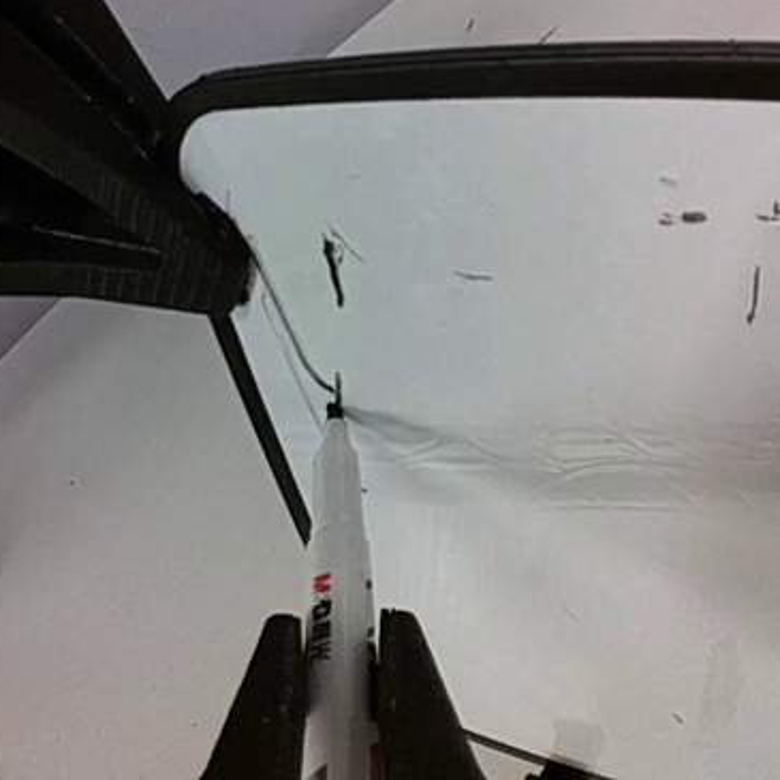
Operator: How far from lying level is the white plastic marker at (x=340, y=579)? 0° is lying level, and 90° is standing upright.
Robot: 22 deg
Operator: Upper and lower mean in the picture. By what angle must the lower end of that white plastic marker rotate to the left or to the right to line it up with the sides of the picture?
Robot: turn it 2 deg left
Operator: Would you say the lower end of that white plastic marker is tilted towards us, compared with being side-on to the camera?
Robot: yes
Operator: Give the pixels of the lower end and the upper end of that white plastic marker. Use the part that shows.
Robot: (x=346, y=779) and (x=334, y=379)
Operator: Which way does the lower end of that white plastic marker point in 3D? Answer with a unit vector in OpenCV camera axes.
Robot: [0.08, 0.55, -0.83]
